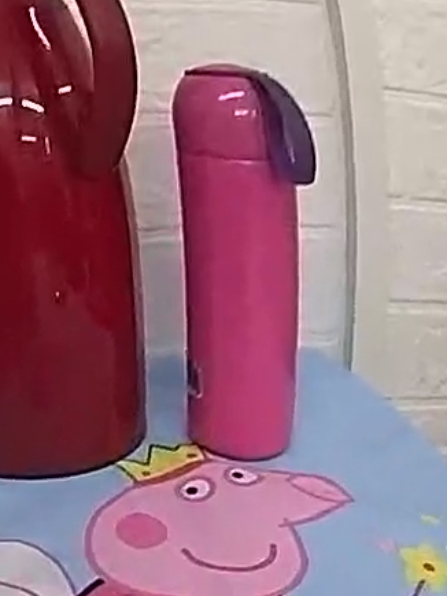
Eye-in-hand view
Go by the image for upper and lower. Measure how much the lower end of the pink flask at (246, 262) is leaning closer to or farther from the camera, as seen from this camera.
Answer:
16° farther from the camera.
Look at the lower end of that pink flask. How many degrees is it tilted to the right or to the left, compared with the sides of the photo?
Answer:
1° to the right.
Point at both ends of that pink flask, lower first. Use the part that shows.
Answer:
(239, 459) and (231, 67)
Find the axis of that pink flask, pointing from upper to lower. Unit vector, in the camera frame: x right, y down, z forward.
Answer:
x=-0.04, y=0.95, z=0.30
